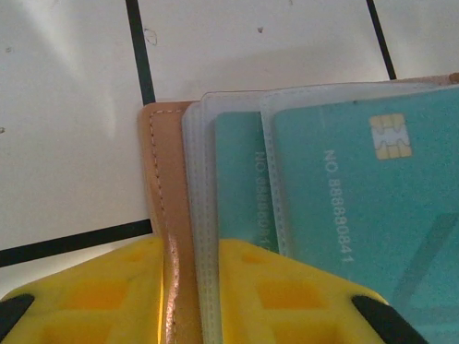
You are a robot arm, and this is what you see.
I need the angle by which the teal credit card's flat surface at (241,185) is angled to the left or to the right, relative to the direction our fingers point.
6 degrees to the right
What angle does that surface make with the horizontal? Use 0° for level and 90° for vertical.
15 degrees
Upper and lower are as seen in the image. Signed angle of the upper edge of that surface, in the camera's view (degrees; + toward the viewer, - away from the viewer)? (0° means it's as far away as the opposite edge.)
-6
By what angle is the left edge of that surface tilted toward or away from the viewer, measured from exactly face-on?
12 degrees toward the viewer
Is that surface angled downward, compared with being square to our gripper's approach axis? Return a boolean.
false
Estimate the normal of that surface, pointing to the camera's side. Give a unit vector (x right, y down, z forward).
[0.18, -0.14, -0.97]
